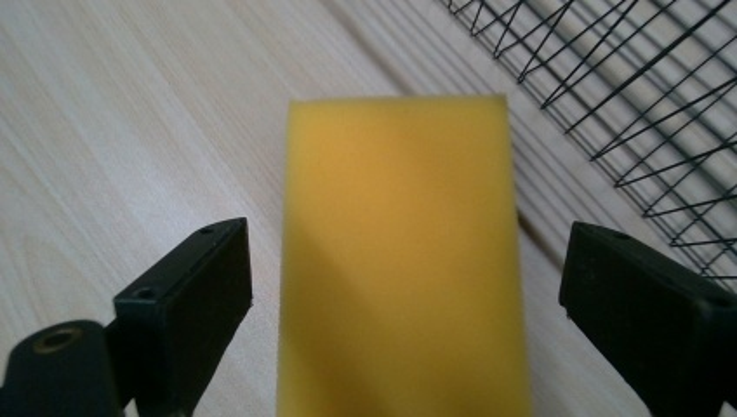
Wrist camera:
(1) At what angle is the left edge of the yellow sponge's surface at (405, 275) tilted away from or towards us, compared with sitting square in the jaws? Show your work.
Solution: Normal (right, down, forward): (-0.03, -0.17, -0.99)
Line between the fingertips: (1.00, 0.01, 0.01)
Result: 2° away.
